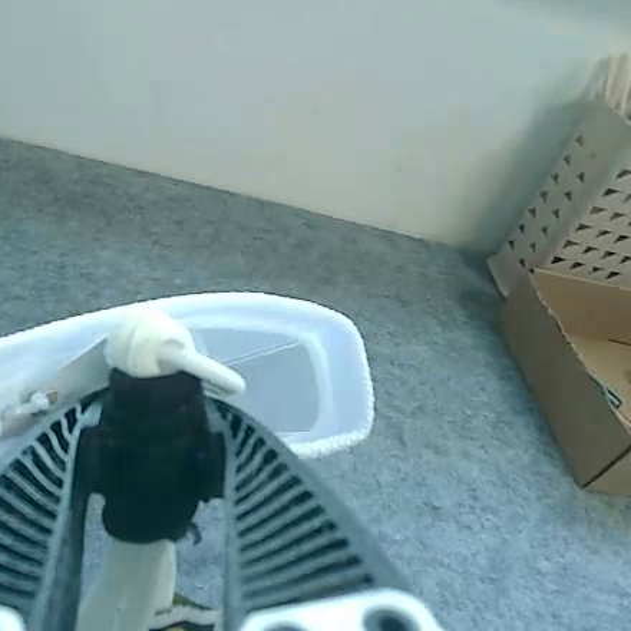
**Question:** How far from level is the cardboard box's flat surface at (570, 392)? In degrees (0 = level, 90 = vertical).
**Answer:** 89°

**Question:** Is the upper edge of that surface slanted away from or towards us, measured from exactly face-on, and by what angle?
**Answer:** away by 11°

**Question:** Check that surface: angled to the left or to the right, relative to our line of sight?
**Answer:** left

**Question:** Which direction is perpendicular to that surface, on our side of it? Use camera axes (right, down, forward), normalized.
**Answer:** x=-0.93, y=-0.17, z=-0.33

